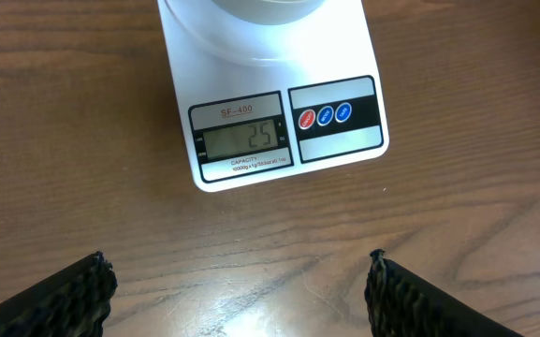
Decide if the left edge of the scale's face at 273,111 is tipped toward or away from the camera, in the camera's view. toward
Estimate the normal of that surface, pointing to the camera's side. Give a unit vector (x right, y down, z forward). x=0.22, y=0.02, z=-0.98
